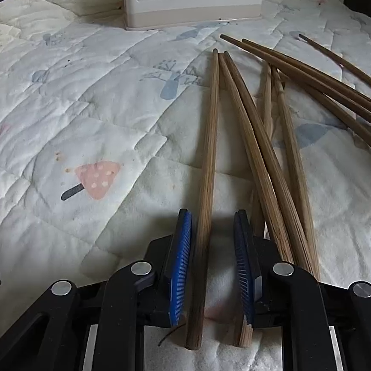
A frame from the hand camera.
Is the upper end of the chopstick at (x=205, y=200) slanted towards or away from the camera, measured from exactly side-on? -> Away.
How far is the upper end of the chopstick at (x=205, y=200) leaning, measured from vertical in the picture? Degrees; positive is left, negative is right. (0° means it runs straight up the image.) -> -5
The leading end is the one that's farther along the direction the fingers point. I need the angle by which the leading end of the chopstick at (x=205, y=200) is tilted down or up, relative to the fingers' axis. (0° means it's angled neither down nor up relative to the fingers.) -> Up by 32°.
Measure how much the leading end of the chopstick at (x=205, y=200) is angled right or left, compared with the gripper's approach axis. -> Right by 4°.
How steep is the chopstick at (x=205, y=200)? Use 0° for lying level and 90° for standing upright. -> 0°.
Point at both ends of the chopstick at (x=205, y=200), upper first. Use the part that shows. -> (x=218, y=48) and (x=194, y=350)
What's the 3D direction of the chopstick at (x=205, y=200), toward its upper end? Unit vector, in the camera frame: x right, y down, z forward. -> x=0.12, y=-0.81, z=0.57
